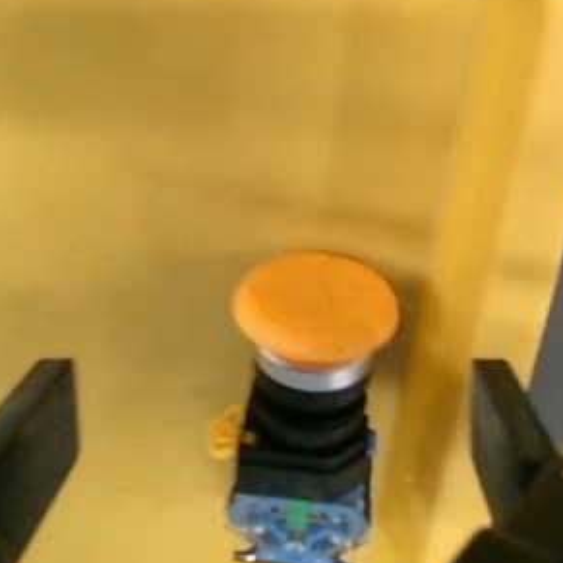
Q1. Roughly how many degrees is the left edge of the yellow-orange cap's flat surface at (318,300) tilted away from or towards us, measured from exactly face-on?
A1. 6 degrees towards us

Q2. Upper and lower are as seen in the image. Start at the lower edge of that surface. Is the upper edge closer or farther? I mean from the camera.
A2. farther

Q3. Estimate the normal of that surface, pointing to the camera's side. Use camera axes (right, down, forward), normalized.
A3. (0.05, -0.70, -0.71)

